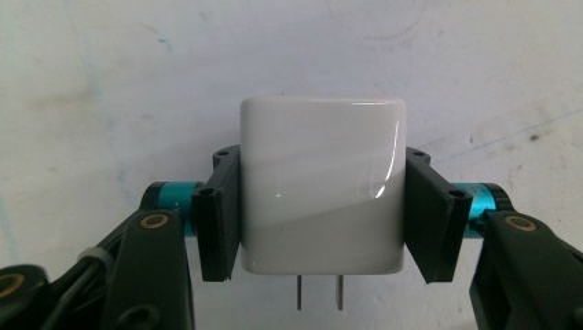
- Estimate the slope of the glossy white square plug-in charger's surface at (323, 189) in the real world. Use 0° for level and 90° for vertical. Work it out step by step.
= Normal (right, down, forward): [-0.02, 0.02, -1.00]
Up: [0.04, -0.09, -0.99]
Result: 7 degrees
